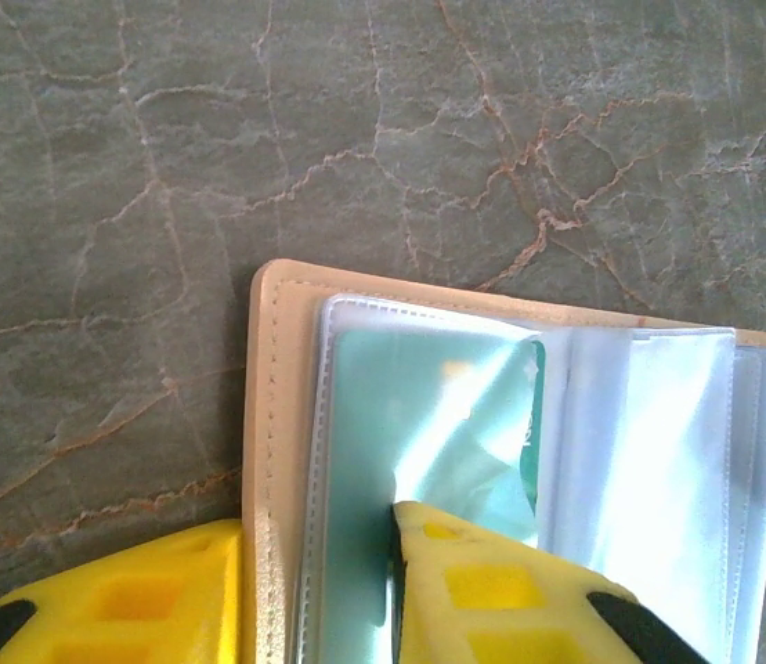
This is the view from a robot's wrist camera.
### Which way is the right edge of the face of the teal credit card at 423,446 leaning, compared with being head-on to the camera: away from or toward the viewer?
away from the viewer

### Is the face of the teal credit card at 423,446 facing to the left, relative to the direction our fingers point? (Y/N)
N

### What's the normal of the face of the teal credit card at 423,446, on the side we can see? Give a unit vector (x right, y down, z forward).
[0.58, 0.05, -0.82]

